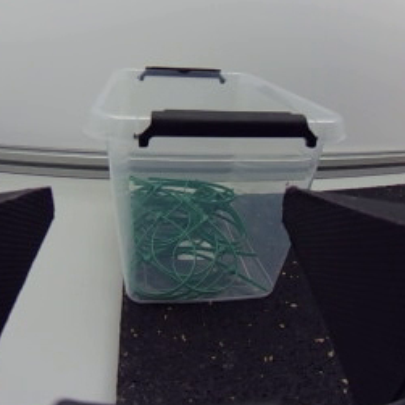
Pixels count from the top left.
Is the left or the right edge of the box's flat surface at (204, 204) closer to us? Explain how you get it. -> Normal (right, down, forward): x=0.14, y=0.59, z=-0.79
Result: The left edge.
